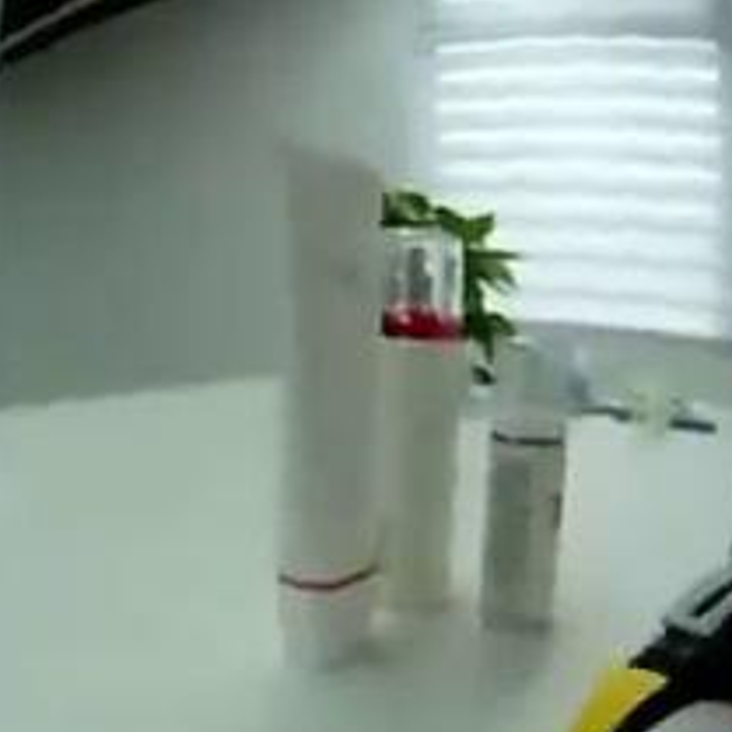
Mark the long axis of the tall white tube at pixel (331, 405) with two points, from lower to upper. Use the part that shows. (324, 667) and (340, 145)
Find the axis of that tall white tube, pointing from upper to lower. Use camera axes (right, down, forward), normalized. x=-0.04, y=1.00, z=0.04
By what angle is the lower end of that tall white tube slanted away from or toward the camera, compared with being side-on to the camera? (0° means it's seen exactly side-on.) 6 degrees away.
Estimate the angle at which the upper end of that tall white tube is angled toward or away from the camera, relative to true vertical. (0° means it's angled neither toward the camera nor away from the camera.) 1 degree away.
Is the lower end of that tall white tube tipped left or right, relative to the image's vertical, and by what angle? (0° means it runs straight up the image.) 2 degrees left.
